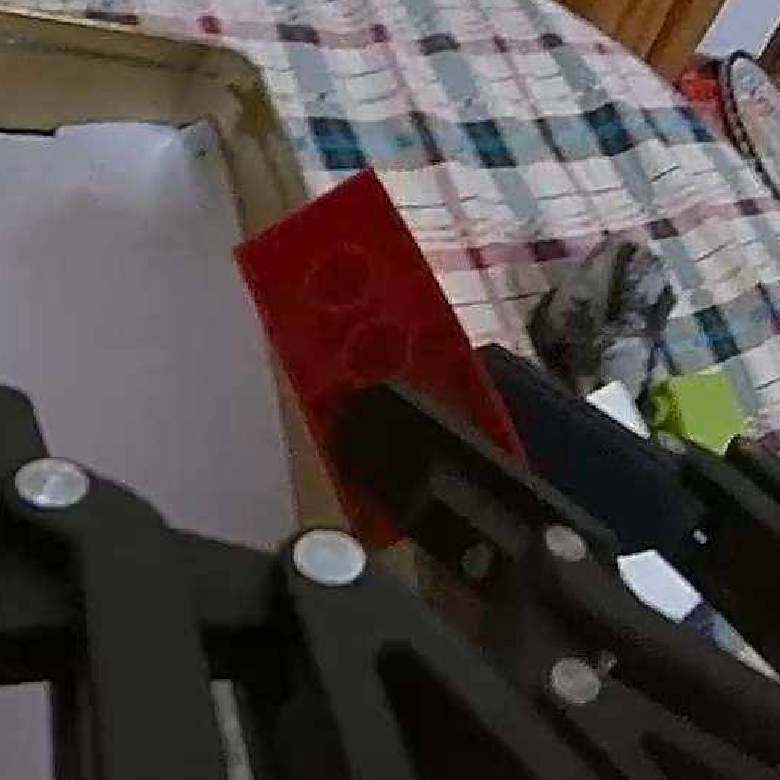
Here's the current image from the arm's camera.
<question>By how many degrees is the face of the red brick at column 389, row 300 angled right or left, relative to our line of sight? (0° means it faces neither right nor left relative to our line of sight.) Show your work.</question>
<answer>Normal (right, down, forward): [-0.07, -0.13, -0.99]
Result: Left by 5 degrees</answer>
